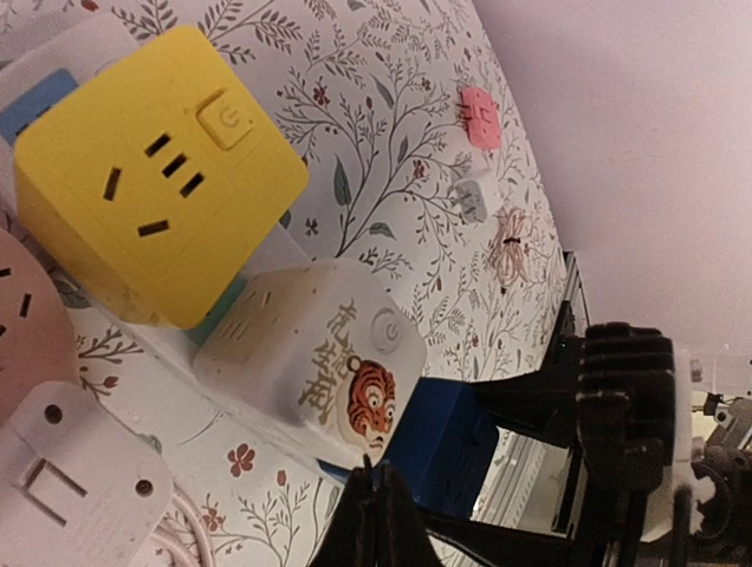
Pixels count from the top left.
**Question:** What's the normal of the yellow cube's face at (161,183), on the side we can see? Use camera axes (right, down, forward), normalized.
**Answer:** (0.73, -0.02, -0.68)

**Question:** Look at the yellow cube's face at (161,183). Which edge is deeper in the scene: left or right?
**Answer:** right

